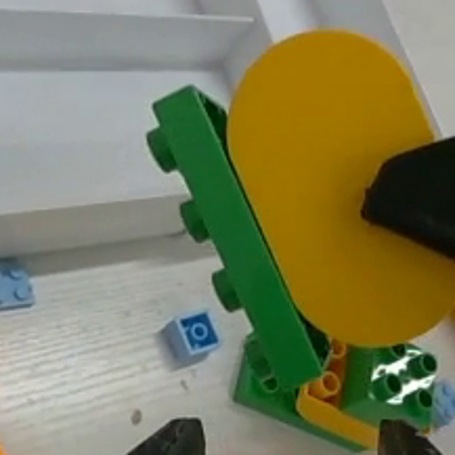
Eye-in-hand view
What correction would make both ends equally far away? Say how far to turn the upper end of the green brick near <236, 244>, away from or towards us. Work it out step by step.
Ends: upper <168, 94>; lower <301, 385>
Axis, lower to upper (right, down, forward): [-0.41, -0.91, 0.08]
Result: Turn it 3° towards us

